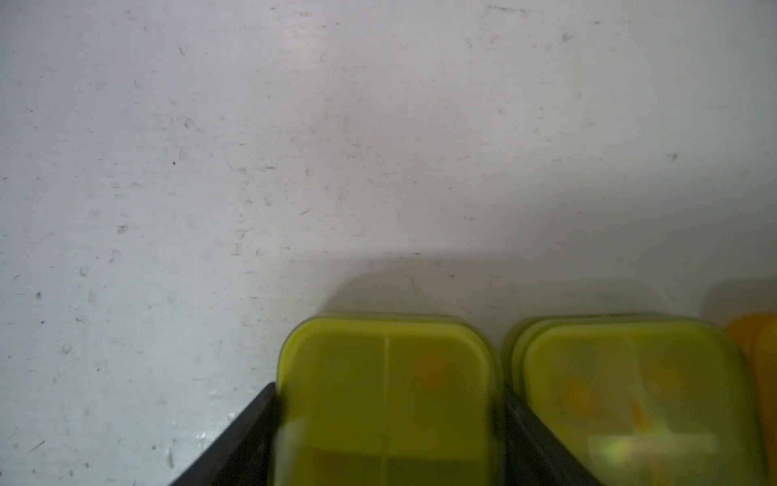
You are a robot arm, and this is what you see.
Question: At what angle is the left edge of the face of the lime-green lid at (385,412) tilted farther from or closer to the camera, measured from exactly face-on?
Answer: 4 degrees farther from the camera.

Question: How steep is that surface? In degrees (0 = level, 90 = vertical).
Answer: 5 degrees.

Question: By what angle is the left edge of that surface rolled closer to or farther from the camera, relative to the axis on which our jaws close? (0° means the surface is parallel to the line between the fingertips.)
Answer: 3 degrees farther from the camera.

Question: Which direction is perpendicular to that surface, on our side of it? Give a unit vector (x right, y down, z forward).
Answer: [-0.05, -0.19, -0.98]

